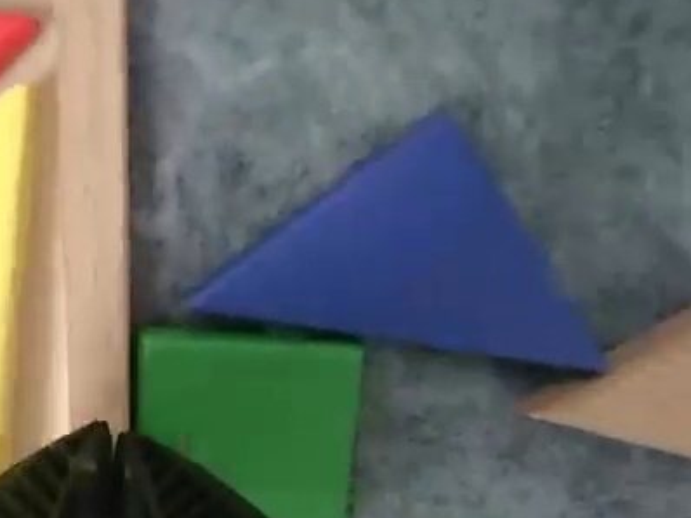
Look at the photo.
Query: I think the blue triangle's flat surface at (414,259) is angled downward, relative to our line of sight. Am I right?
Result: Yes
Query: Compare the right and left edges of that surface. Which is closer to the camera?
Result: Left
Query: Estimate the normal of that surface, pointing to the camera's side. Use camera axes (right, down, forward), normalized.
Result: (0.19, 0.15, -0.97)
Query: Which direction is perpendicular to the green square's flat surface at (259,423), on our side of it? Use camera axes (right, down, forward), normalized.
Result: (0.18, 0.15, -0.97)
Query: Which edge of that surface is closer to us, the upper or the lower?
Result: Upper
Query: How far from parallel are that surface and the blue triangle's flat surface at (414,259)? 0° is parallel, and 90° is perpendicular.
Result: 0 degrees
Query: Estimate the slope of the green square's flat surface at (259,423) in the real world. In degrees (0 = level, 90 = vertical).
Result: 1 degree
